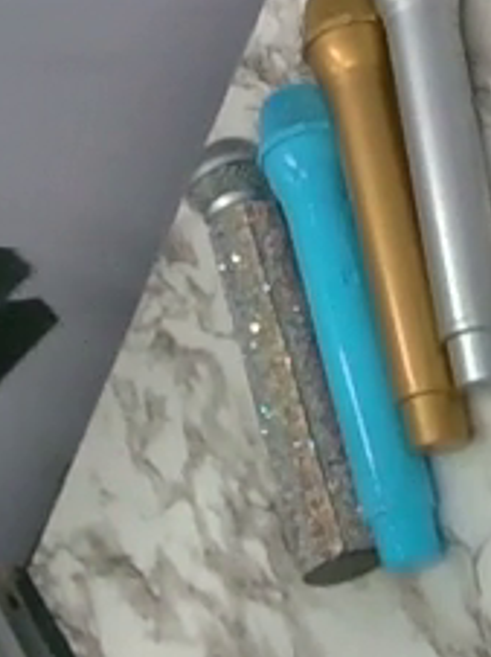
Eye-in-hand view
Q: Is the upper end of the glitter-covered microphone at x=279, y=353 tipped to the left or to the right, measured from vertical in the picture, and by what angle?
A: 14° left
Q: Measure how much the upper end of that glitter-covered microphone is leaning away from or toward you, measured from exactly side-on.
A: 25° away
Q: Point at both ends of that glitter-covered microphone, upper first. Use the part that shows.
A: x=225, y=140 and x=337, y=583
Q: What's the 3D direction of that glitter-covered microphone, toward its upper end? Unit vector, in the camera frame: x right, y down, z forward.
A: x=-0.22, y=-0.88, z=0.43
